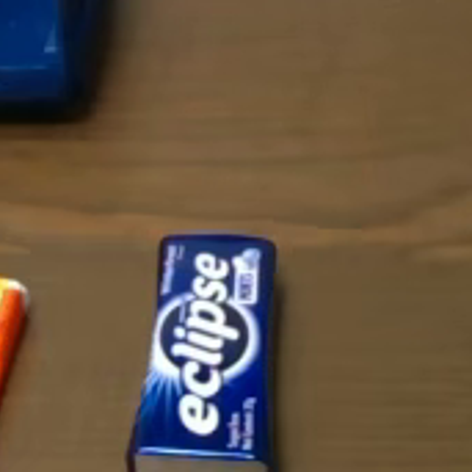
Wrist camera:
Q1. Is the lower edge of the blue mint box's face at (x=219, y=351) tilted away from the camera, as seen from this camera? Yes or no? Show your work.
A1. Normal (right, down, forward): [-0.02, -0.69, -0.73]
Result: No

